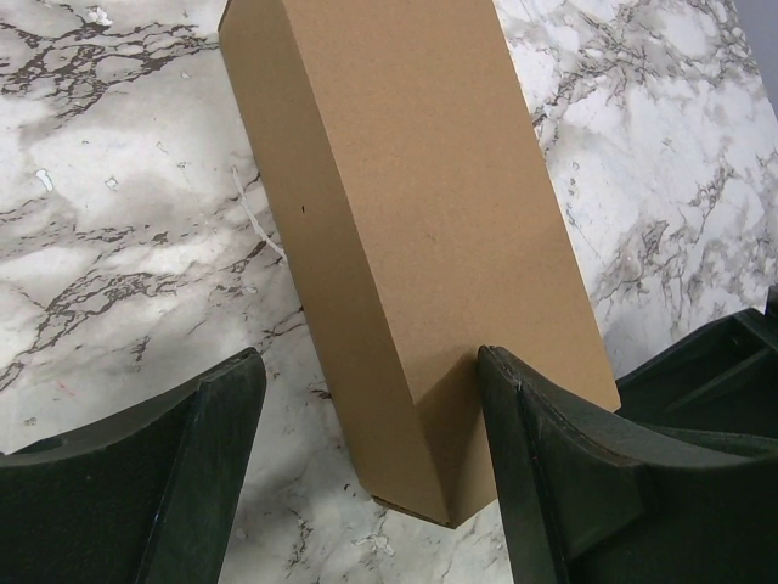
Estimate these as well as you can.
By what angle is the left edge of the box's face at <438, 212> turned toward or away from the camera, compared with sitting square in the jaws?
toward the camera by 31°
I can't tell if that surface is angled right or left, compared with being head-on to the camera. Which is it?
right
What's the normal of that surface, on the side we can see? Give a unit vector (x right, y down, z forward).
x=0.51, y=-0.16, z=-0.84
